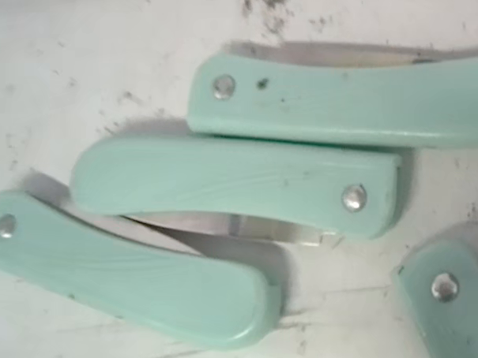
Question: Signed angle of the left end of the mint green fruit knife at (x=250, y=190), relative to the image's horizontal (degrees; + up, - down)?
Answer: 5

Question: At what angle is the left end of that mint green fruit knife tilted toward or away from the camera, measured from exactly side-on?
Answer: Away by 32°.

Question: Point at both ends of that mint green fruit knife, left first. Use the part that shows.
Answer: (x=71, y=176) and (x=398, y=202)

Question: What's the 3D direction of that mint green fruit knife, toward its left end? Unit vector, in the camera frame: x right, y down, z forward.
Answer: x=-0.86, y=-0.07, z=0.51

